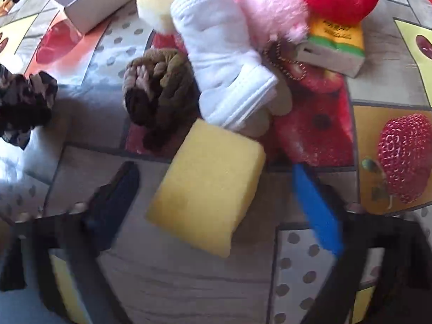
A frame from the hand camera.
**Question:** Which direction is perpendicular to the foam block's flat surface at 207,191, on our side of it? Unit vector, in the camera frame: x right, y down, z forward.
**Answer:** (-0.09, -0.24, -0.97)

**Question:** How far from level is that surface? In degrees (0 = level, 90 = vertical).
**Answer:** 4°

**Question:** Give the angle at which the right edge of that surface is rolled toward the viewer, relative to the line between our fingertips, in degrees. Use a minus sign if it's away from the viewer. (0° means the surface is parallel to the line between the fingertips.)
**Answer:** 5

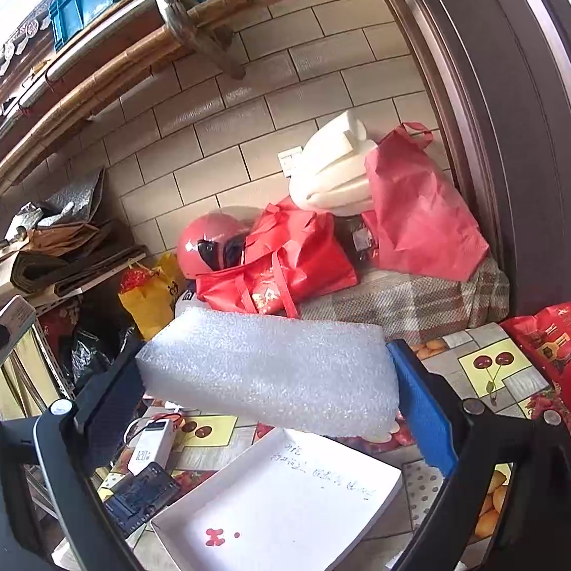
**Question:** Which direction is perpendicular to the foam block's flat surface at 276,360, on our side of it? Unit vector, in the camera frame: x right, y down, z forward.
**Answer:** (0.04, -0.90, -0.44)

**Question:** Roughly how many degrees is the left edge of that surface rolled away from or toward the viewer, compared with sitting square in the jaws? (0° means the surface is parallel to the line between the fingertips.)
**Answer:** 1° toward

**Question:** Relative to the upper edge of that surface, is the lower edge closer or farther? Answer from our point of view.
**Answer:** Closer

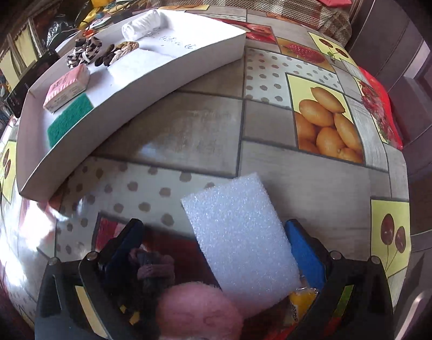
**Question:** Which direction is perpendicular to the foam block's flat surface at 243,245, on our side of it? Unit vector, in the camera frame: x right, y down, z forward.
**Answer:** (0.02, -0.35, -0.93)

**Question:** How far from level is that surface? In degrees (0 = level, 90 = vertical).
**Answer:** 2°

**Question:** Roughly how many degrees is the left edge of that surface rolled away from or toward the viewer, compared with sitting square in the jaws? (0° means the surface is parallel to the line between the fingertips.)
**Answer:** 0°

